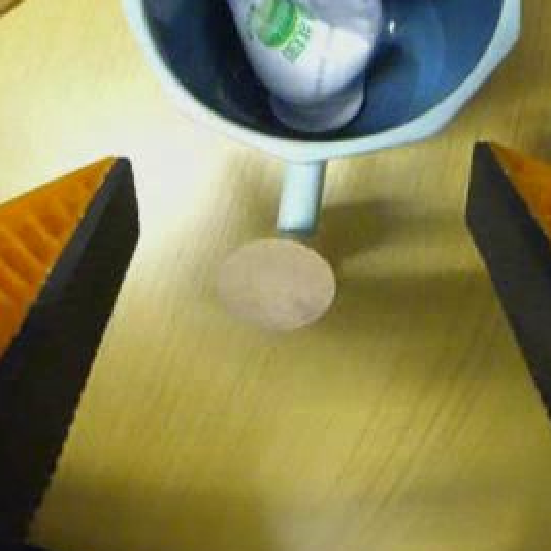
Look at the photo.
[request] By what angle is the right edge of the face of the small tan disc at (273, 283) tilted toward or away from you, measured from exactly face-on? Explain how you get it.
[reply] Normal (right, down, forward): (-0.15, 0.23, -0.96)
Result: 9 degrees toward me
